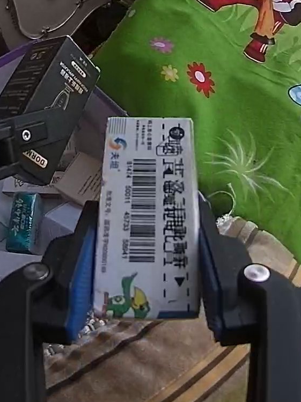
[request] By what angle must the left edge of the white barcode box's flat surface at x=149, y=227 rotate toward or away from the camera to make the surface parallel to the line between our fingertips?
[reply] Turn it 3° toward the camera.
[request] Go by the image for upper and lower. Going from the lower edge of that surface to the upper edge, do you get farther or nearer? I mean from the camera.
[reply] Farther.
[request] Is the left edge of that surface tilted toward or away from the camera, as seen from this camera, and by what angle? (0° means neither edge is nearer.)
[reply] 3° away from the camera.
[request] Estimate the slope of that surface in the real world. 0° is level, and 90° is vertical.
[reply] 3°.
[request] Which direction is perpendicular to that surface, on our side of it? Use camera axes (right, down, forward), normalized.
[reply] x=-0.04, y=-0.37, z=-0.93
